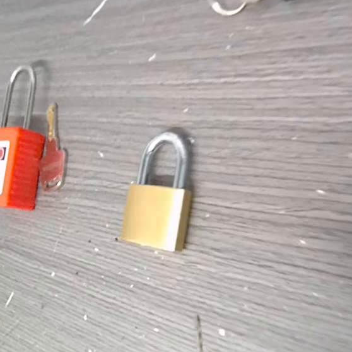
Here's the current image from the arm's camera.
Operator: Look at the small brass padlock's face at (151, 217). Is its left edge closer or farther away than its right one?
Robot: farther away
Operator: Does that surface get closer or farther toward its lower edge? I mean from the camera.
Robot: closer
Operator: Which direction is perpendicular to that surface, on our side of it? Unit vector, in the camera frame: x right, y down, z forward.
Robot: [-0.61, -0.19, -0.77]
